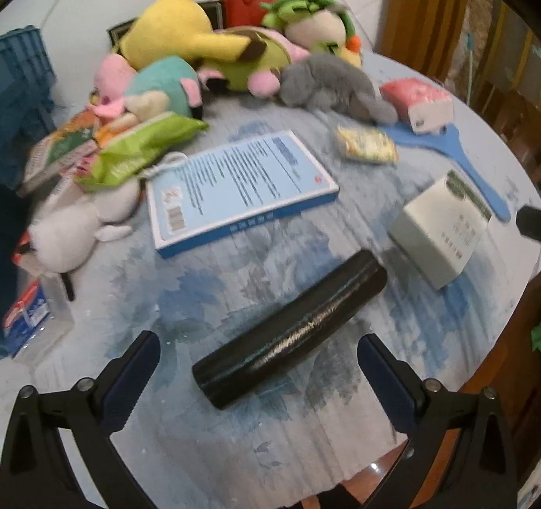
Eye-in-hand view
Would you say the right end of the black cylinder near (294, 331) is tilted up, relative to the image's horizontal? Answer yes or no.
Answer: Yes
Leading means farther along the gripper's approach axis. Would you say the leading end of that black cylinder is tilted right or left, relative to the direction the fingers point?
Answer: Right
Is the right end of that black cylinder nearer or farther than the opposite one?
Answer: Farther
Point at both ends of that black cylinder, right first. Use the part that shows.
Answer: (378, 259) and (203, 394)
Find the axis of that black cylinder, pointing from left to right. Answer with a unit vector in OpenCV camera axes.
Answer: [0.79, -0.54, 0.28]
